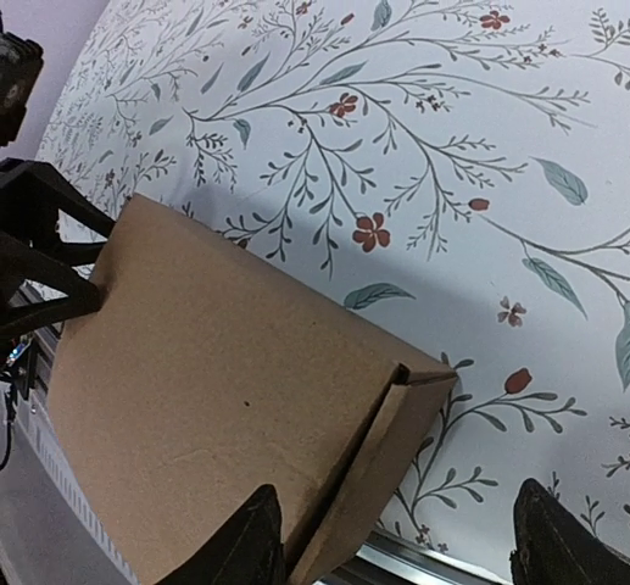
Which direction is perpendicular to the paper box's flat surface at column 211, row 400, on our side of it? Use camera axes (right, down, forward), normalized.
[-0.51, -0.23, -0.83]
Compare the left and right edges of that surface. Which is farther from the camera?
left
